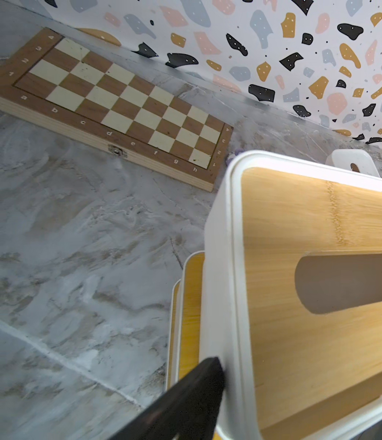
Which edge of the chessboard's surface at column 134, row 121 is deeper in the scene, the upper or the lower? upper
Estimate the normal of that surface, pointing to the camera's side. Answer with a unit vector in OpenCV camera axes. (0.13, -0.39, -0.91)
